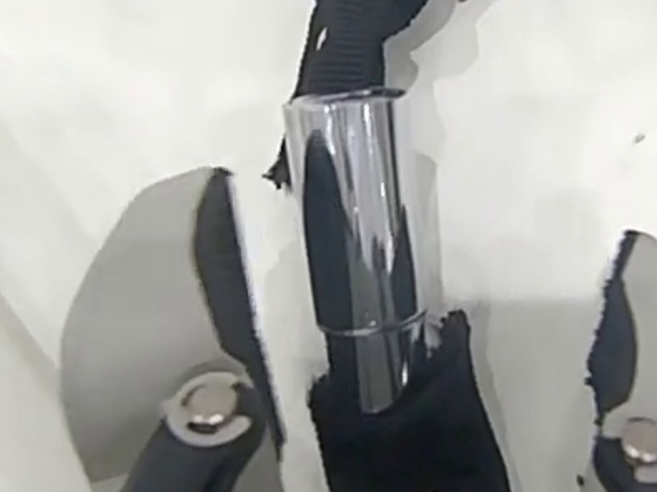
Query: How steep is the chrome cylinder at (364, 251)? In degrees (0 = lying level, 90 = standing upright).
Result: 20 degrees.
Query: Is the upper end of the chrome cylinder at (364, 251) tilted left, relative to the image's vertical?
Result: Yes.
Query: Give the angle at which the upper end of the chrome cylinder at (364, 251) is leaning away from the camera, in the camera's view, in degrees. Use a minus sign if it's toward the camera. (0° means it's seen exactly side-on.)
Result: -9
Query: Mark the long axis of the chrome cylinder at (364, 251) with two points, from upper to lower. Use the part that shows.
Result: (339, 92) and (388, 410)
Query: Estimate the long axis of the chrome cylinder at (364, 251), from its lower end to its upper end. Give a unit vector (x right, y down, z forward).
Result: [-0.16, -0.98, -0.14]
